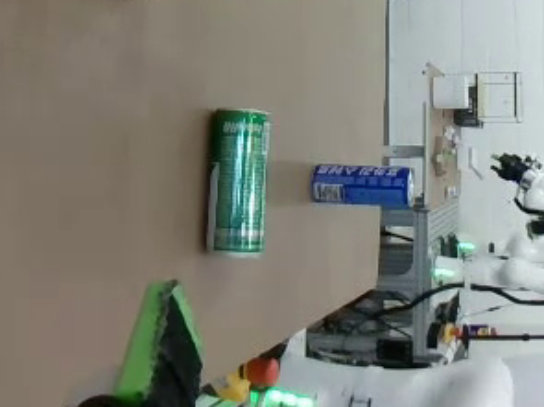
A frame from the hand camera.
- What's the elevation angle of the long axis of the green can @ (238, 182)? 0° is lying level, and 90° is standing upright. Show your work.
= Ends: upper (240, 110); lower (235, 255)
Axis, lower to upper (right, down, forward): (0.03, -1.00, -0.06)
Up: (0.92, 0.07, -0.39)
Result: 1°
